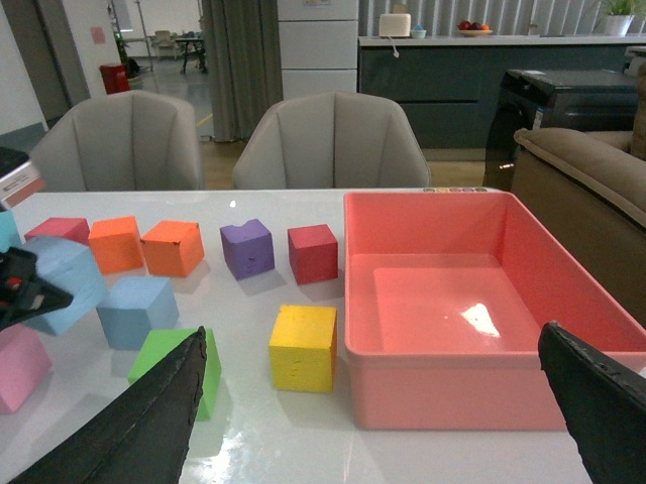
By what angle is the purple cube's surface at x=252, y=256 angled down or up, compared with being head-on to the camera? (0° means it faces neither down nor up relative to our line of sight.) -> down by 30°
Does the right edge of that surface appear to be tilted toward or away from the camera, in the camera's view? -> away
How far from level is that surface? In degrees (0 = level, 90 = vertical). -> 89°
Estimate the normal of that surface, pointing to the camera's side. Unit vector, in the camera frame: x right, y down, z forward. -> (0.48, 0.44, -0.76)
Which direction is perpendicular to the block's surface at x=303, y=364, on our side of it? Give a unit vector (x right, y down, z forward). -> (-0.11, 0.52, -0.85)
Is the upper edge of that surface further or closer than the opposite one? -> closer
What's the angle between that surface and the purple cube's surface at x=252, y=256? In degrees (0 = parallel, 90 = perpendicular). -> 35°
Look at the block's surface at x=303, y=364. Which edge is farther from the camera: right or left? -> left
